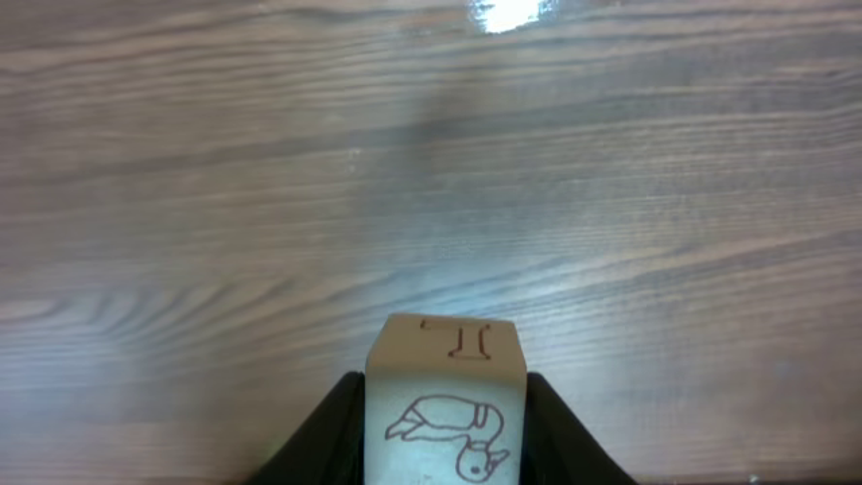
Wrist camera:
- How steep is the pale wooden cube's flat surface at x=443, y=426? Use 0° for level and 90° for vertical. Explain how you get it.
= Normal (right, down, forward): x=-0.01, y=0.09, z=-1.00
Up: x=-0.08, y=0.38, z=-0.92
Result: 18°
